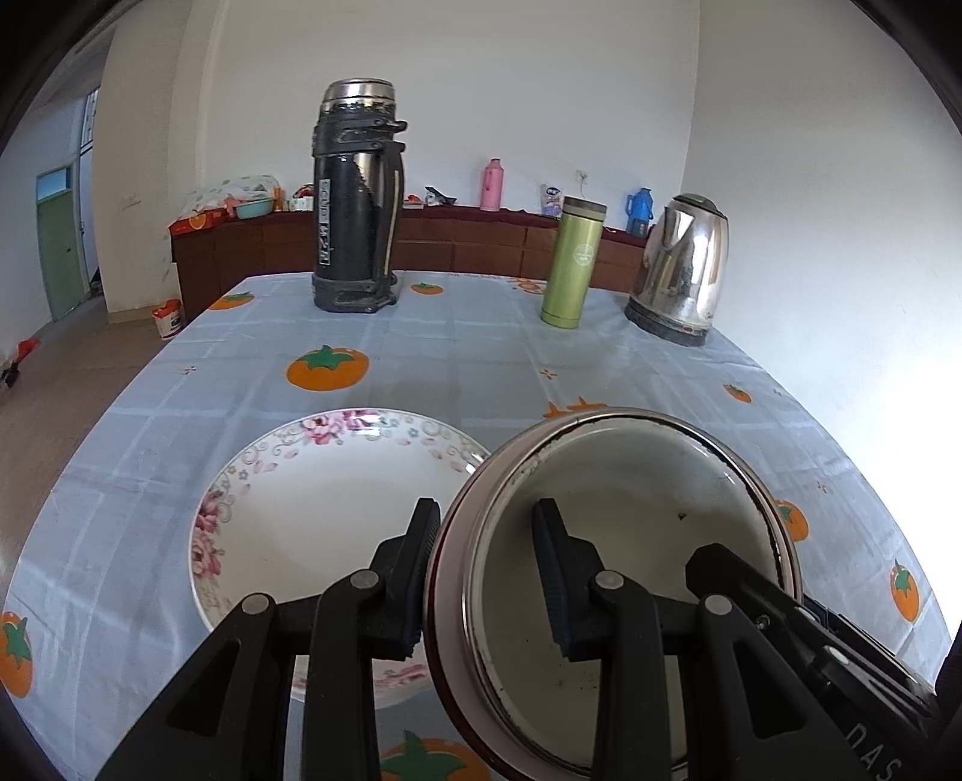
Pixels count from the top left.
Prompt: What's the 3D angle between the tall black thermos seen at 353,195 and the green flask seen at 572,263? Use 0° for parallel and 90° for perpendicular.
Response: 3 degrees

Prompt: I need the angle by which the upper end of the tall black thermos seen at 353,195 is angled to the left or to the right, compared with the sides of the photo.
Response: to the right by 2 degrees

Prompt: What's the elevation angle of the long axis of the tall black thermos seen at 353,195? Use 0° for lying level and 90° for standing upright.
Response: 89 degrees

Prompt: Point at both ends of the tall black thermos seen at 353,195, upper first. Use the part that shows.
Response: 362,78 and 354,314

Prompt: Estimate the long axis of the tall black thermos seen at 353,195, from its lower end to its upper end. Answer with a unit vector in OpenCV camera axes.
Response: [0.09, -0.84, -0.53]

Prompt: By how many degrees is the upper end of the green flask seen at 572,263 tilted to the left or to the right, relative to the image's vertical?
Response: to the right by 13 degrees

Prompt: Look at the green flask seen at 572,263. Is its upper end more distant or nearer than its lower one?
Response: nearer

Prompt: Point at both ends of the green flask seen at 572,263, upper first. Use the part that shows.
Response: 586,199 and 557,328

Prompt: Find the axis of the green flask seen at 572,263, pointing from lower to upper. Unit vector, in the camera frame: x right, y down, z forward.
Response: [0.14, -0.84, -0.52]

